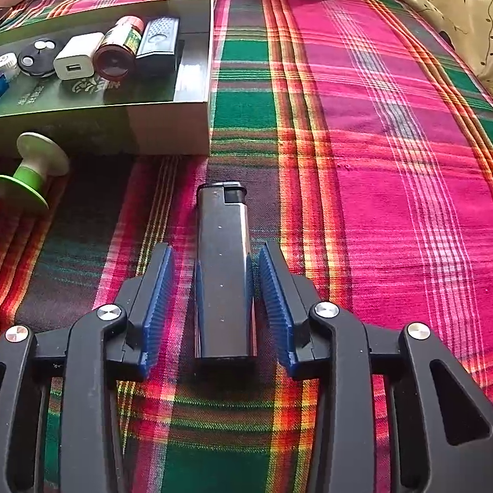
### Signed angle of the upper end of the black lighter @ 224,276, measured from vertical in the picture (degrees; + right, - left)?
-2

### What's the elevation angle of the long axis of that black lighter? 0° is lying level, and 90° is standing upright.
0 deg.

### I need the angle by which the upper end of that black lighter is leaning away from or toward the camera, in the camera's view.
22 deg away.

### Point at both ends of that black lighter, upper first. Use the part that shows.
221,182 and 227,369

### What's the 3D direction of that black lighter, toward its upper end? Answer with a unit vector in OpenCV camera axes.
x=-0.07, y=-0.90, z=0.43

